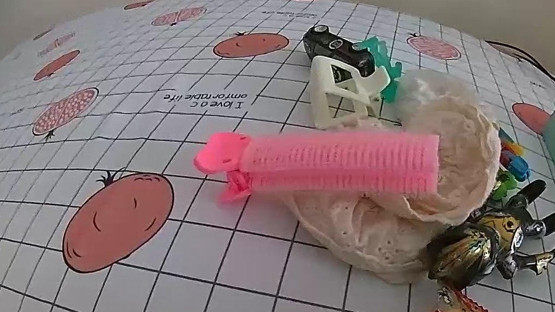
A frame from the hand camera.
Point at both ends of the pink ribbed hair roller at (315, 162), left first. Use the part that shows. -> (193, 168) and (438, 169)
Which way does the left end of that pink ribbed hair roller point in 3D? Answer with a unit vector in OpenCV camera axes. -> [-0.91, 0.01, 0.41]
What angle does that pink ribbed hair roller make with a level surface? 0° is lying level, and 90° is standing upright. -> 16 deg.
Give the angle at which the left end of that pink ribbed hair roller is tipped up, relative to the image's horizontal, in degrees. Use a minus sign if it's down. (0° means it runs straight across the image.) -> 0
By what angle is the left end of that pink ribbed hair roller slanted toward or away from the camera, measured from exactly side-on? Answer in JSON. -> {"direction": "away", "degrees": 20}
